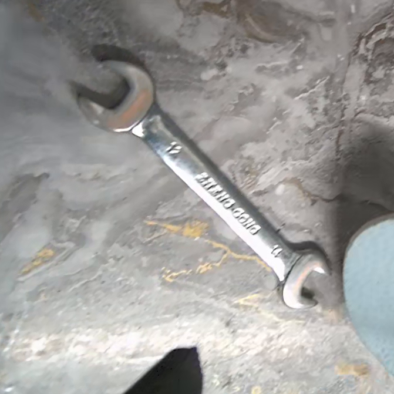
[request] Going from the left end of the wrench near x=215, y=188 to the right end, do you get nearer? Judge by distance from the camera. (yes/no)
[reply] no
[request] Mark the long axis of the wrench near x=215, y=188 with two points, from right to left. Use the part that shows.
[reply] x=323, y=295 and x=89, y=64
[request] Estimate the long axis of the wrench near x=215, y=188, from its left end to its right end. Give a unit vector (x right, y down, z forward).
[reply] (0.68, 0.66, 0.32)
